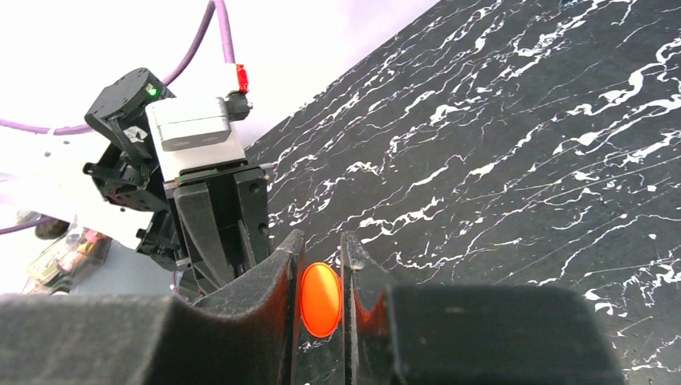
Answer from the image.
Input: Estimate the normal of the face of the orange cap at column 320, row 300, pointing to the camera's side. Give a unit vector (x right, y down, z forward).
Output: [-0.17, -0.33, -0.93]
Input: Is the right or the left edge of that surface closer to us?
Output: Right.
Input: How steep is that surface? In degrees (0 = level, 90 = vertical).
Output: 26 deg.
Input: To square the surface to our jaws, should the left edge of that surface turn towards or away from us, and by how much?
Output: Turn it towards us by 10 deg.
